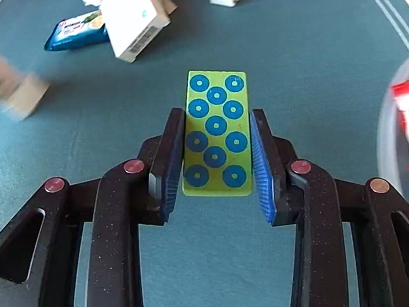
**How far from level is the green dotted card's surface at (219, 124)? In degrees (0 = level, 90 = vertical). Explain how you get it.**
Normal (right, down, forward): (0.00, -0.29, -0.96)
Up: (-0.16, -0.38, -0.91)
Result: 11 degrees

